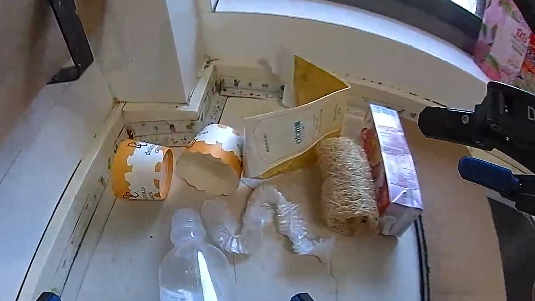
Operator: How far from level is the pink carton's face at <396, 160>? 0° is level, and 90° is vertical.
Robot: 2 degrees
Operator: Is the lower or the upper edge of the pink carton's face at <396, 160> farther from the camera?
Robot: the upper edge
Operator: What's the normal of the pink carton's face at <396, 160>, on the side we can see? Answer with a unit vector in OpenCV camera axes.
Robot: (0.06, -0.68, -0.73)
